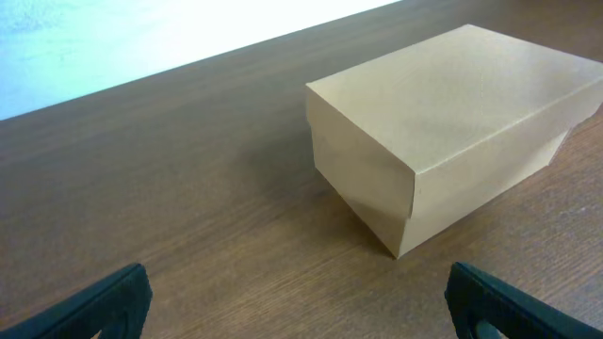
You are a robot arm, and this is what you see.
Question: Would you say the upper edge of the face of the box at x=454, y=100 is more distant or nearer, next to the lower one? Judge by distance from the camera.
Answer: More distant

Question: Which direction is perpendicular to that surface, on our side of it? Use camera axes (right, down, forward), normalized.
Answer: [-0.11, -0.70, -0.70]

